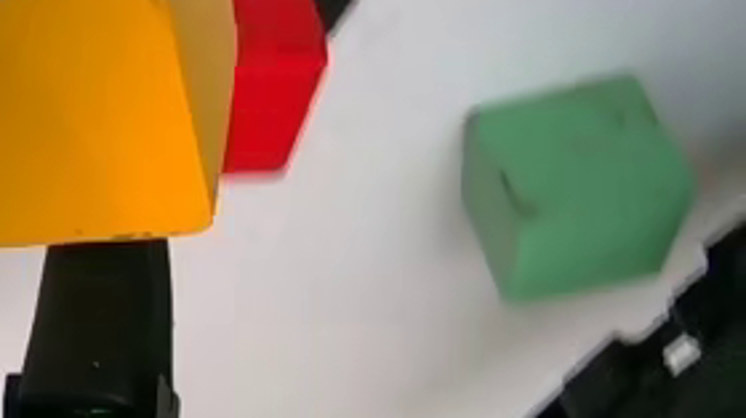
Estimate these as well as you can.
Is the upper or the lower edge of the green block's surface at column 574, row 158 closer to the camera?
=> the lower edge
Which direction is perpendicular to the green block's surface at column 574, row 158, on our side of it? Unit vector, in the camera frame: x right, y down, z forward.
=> (-0.01, -0.57, -0.82)
